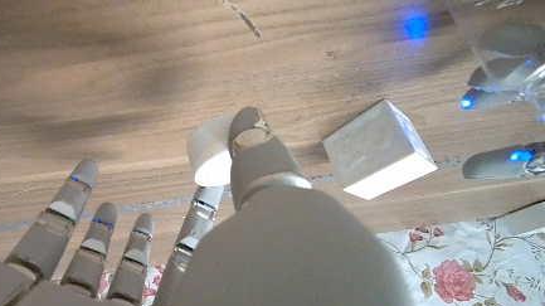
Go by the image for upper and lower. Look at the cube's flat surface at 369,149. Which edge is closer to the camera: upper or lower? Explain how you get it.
Normal (right, down, forward): [-0.57, -0.28, -0.77]
Result: the lower edge

